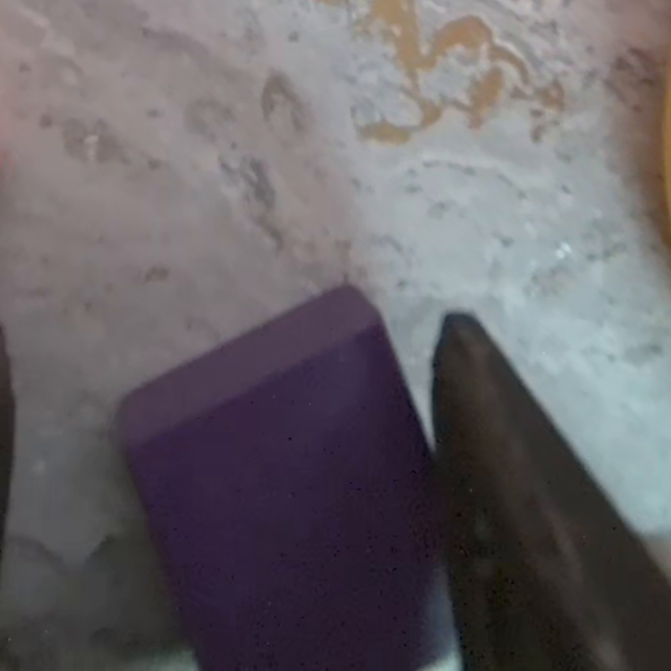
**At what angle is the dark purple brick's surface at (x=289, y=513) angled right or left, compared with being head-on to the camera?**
9 degrees right

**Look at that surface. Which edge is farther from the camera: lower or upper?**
Lower

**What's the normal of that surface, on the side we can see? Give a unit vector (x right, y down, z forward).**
x=0.20, y=0.26, z=-0.95

